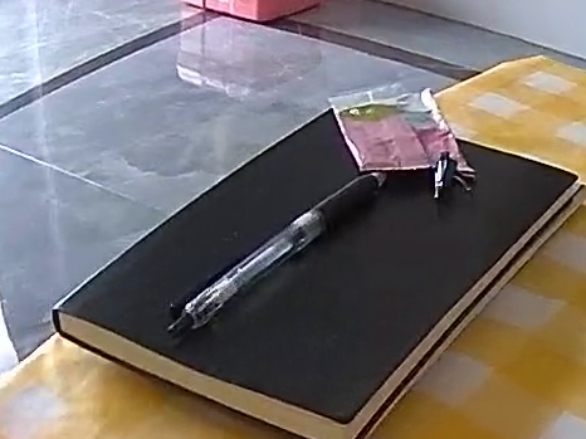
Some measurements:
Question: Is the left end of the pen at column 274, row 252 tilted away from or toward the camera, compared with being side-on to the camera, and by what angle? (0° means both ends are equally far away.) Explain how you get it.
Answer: Ends: left column 170, row 334; right column 383, row 176
Axis, right to left (right, down, forward): (-0.63, 0.42, -0.65)
Result: toward the camera by 39 degrees

